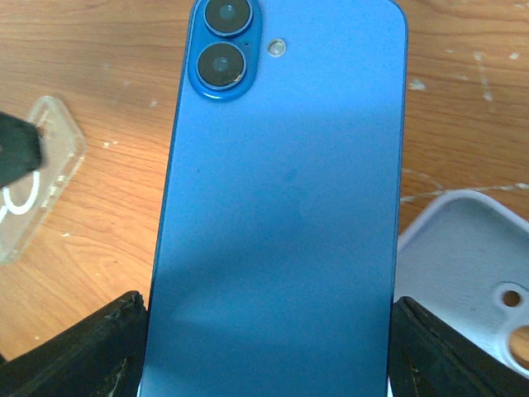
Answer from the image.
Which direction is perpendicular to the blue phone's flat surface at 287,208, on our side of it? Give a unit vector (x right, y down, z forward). (-0.06, -0.05, -1.00)
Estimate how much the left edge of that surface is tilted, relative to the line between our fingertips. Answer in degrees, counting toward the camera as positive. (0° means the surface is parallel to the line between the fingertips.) -2
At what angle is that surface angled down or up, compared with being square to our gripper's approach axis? 31 degrees up
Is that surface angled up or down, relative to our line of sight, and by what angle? 1 degree up
